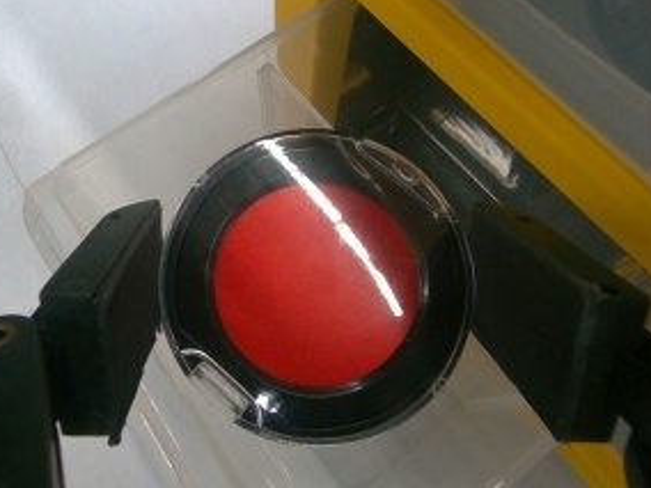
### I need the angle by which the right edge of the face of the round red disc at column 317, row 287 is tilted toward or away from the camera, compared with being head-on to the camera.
3 degrees away

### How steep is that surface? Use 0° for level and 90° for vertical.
12 degrees

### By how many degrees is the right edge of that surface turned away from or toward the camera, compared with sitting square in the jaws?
3 degrees toward

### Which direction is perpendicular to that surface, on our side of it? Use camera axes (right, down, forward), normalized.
(0.07, -0.14, -0.99)

